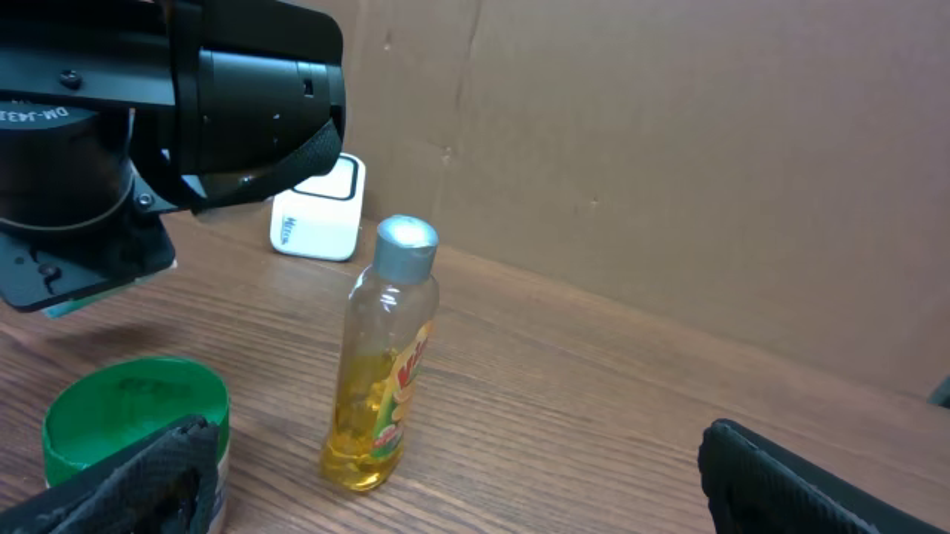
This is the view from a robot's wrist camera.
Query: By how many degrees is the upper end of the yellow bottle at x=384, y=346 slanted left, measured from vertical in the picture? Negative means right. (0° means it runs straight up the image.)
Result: -11
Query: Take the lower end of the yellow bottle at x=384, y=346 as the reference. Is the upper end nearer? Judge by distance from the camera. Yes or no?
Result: yes
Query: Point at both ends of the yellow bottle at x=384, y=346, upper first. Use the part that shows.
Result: x=409, y=216 and x=356, y=490
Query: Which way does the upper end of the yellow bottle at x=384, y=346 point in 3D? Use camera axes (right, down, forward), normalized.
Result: x=0.23, y=-0.91, z=-0.33
